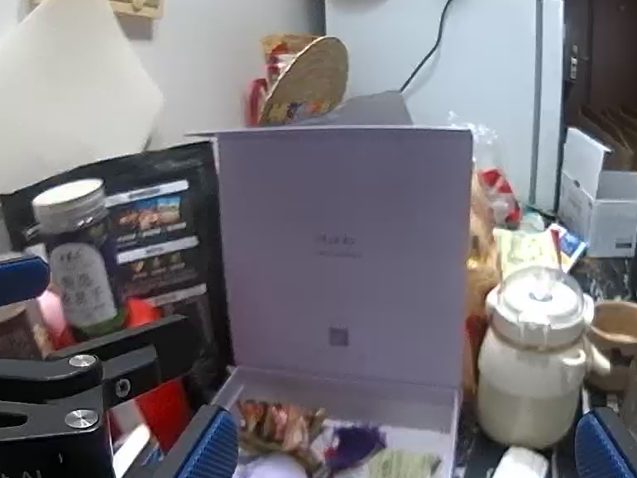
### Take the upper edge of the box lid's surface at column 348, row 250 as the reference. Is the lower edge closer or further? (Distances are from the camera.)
Further

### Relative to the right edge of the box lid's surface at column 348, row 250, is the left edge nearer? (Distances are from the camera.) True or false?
False

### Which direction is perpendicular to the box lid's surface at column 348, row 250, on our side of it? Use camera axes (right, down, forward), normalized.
[-0.33, 0.25, -0.91]

